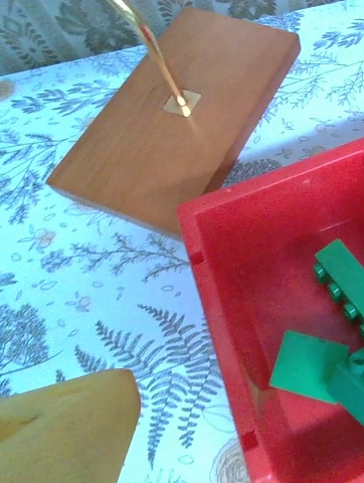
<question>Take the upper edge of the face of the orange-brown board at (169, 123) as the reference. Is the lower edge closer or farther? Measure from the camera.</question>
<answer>closer</answer>
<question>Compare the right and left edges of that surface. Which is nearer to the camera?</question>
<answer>the right edge</answer>
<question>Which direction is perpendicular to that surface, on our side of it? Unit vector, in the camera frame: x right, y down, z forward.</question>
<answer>x=-0.34, y=-0.39, z=-0.86</answer>
